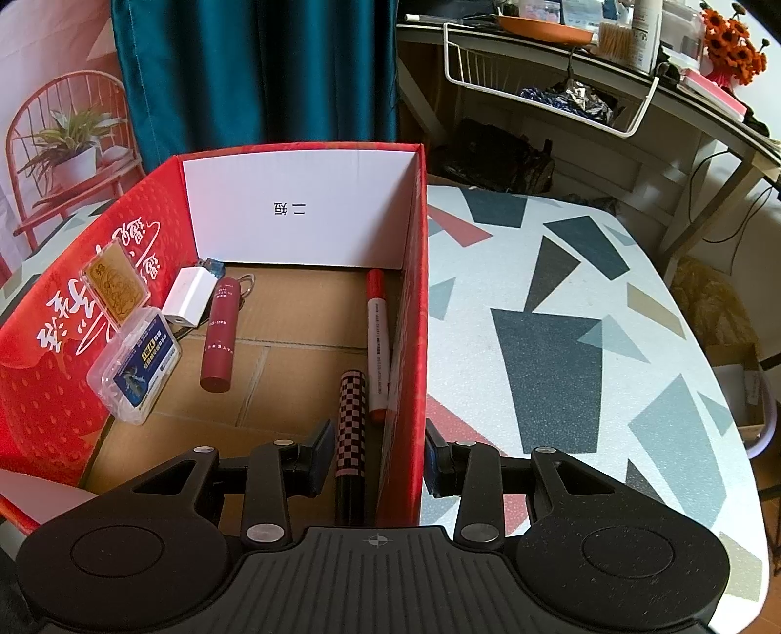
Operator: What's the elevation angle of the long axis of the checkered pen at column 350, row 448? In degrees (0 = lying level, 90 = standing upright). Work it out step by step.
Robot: Ends: lower column 349, row 525; upper column 353, row 369
Axis, upper to lower (right, down, forward): x=0.05, y=0.64, z=-0.77
Up: x=0.04, y=-0.72, z=-0.69
Result: 4°
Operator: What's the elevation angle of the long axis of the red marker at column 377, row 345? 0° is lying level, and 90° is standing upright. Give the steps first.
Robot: Ends: upper column 375, row 268; lower column 380, row 422
Axis, lower to upper (right, down, forward): x=-0.05, y=-0.68, z=0.73
Up: x=0.04, y=-0.72, z=-0.69
Result: 1°
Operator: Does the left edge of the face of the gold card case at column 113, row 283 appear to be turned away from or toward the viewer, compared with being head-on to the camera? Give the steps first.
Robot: Normal (right, down, forward): x=1.00, y=0.01, z=-0.08
Result: Toward the viewer
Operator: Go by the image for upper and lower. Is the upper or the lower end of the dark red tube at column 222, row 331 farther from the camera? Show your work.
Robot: Ends: lower column 212, row 392; upper column 235, row 270
Axis, upper to lower (right, down, forward): x=0.15, y=0.73, z=-0.67
Result: The upper end
